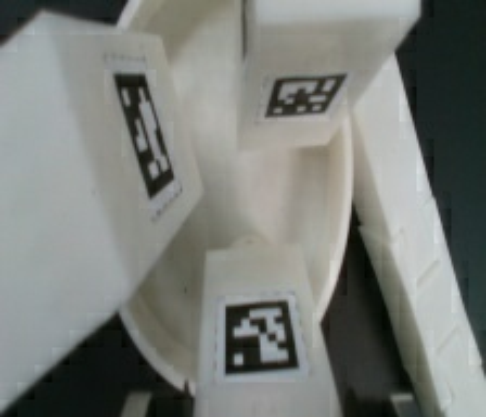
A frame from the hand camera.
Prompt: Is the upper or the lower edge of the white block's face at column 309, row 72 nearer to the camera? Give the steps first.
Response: Normal (right, down, forward): [0.05, 0.99, -0.13]
Result: the upper edge

